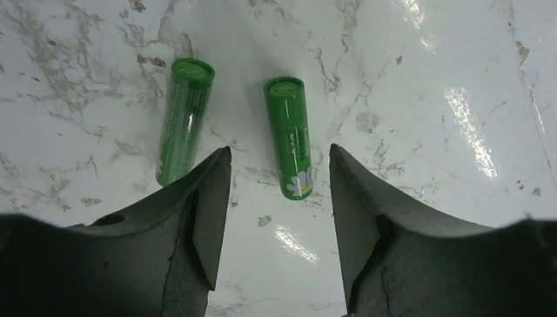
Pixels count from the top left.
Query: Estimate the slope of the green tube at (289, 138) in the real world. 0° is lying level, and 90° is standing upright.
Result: 1 degree
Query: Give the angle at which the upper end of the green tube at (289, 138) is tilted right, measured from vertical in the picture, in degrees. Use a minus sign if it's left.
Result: -8
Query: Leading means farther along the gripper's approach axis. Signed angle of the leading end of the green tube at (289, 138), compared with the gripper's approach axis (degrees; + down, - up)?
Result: -71
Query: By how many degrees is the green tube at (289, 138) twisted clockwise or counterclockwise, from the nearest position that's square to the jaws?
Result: counterclockwise by 7 degrees
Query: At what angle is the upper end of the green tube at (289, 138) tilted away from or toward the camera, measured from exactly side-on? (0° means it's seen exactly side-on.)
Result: toward the camera by 37 degrees
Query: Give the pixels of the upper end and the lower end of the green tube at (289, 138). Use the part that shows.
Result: (281, 77) and (298, 200)
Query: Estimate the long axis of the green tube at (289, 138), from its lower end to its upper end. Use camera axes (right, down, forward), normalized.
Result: (-0.13, -0.77, -0.63)
